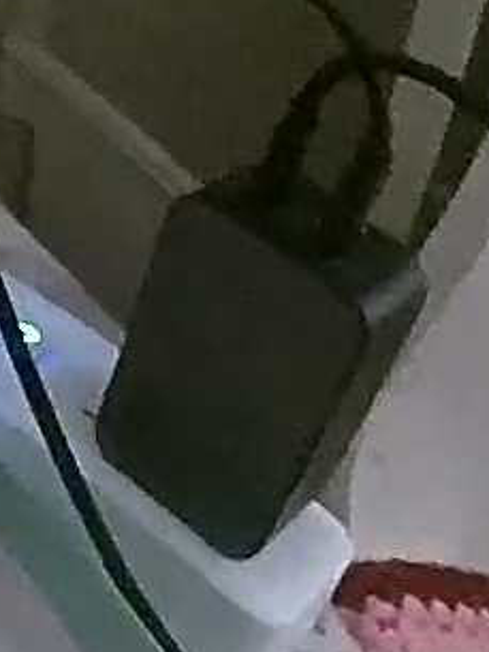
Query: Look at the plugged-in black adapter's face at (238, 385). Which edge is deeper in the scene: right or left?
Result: Left.
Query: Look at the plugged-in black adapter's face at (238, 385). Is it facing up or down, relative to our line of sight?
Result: Down.
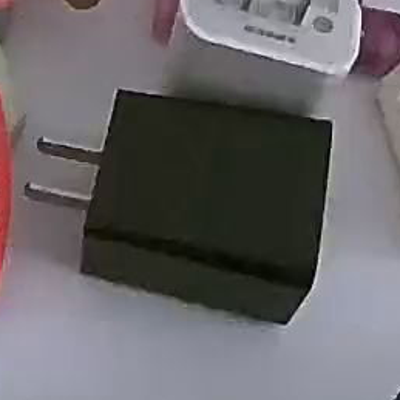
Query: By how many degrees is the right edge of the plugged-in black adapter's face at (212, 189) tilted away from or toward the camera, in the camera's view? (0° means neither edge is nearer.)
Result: Away by 6 degrees.
